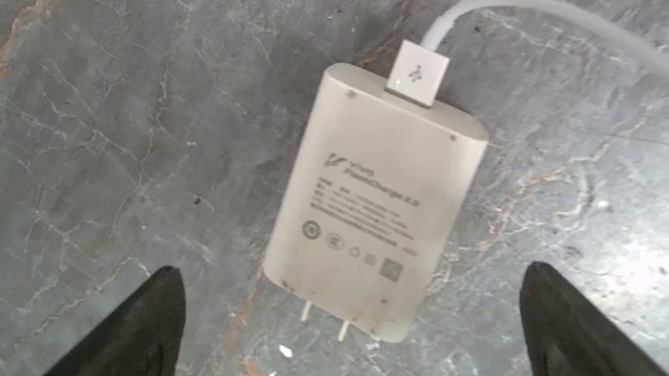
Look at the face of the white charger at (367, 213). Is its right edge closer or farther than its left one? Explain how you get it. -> Normal (right, down, forward): x=-0.24, y=0.36, z=-0.90
Result: closer
